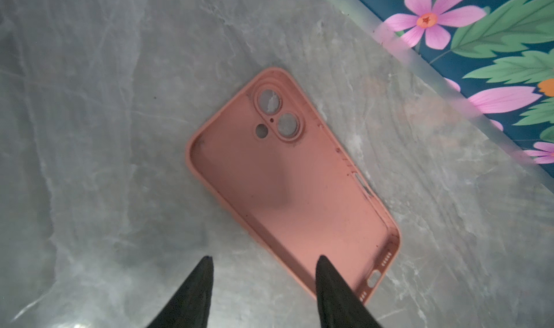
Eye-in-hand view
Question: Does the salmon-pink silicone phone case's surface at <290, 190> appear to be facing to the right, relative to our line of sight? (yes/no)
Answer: yes

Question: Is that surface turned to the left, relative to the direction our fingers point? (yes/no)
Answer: no

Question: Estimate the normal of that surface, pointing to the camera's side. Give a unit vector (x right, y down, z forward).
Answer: x=0.35, y=0.02, z=-0.94

